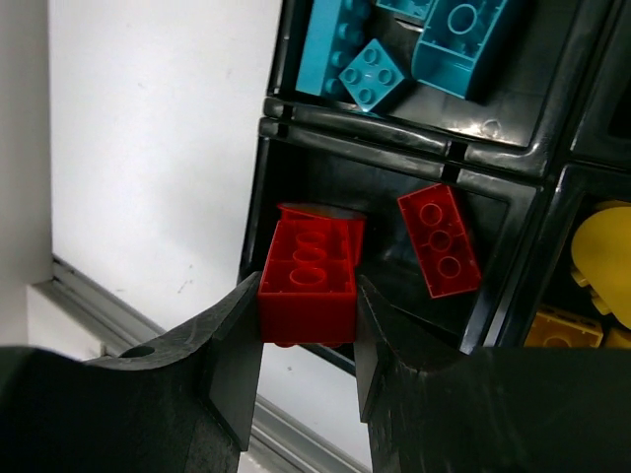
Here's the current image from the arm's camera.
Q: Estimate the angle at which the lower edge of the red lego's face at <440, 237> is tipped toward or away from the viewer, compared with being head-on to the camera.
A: 11 deg away
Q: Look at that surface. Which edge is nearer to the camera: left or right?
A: Right
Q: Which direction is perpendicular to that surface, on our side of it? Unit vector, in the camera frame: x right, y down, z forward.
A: [-0.50, 0.19, -0.85]
